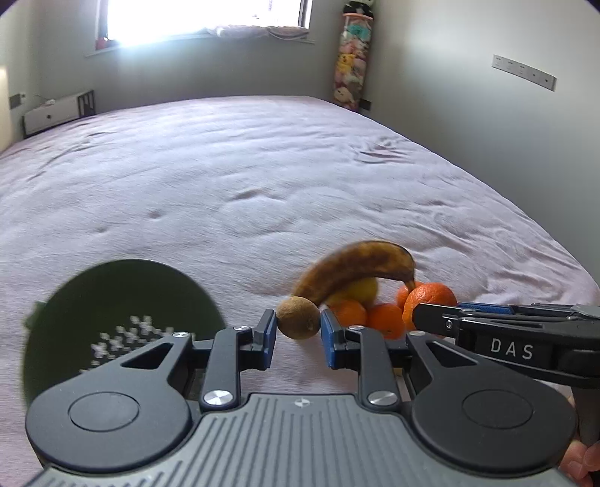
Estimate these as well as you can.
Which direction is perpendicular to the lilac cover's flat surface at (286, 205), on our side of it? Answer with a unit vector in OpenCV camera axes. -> [0.10, -0.78, -0.62]
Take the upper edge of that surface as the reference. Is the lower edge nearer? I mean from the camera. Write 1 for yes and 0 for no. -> 1
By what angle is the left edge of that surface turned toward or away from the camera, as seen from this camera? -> 8° toward
